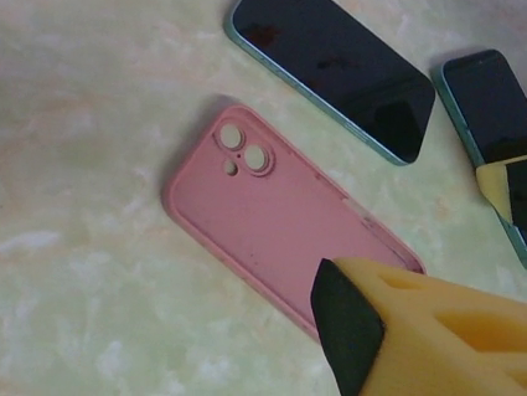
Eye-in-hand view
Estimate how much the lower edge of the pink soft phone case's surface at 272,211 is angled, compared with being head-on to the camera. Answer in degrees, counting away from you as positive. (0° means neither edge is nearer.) -10
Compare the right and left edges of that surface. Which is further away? The right edge.
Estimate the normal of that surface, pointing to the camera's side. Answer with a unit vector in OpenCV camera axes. [0.54, -0.17, -0.83]
